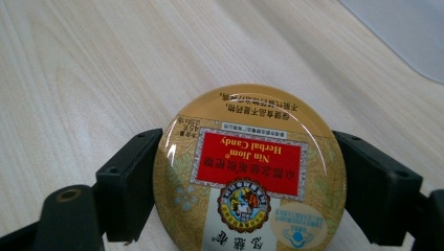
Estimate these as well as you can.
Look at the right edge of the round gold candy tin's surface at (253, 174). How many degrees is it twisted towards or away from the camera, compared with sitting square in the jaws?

3° towards the camera

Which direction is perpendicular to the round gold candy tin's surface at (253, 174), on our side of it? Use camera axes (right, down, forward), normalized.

x=-0.04, y=-0.22, z=-0.98

